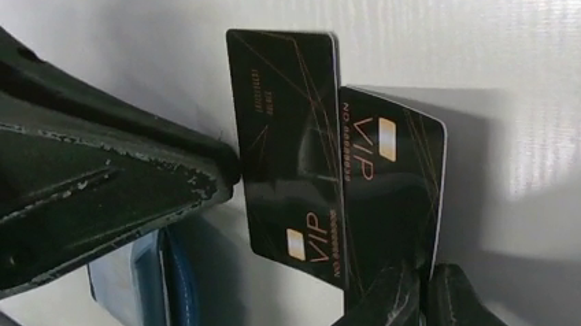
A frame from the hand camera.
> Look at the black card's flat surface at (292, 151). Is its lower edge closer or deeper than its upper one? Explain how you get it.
Normal (right, down, forward): (-0.77, 0.20, -0.60)
Result: deeper
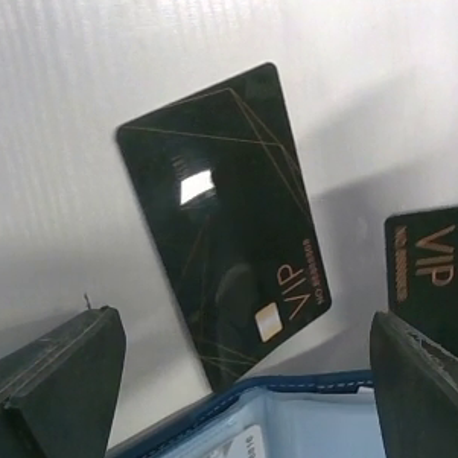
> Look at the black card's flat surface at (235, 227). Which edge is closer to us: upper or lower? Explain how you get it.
Normal (right, down, forward): (0.59, 0.20, -0.79)
Result: the upper edge
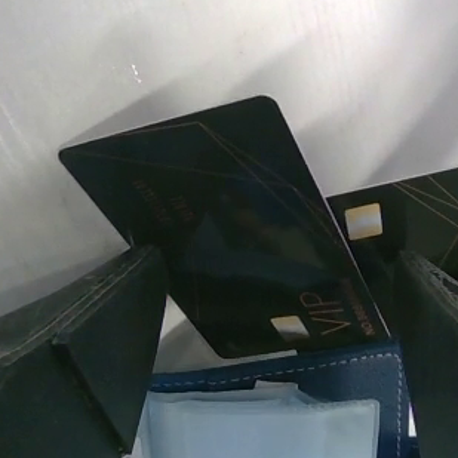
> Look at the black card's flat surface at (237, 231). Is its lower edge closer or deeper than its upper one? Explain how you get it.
Normal (right, down, forward): (-0.15, 0.70, -0.70)
Result: deeper
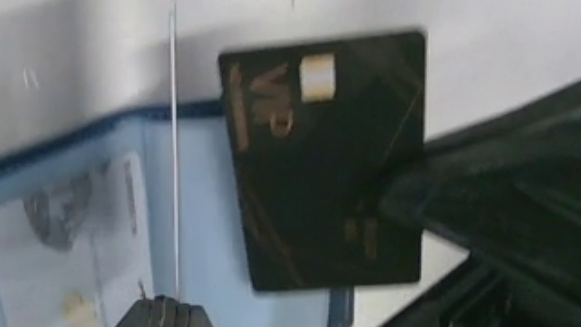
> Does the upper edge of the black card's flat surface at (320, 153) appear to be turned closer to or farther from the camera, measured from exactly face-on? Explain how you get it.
Normal (right, down, forward): (0.04, 0.44, -0.90)
Result: closer to the camera
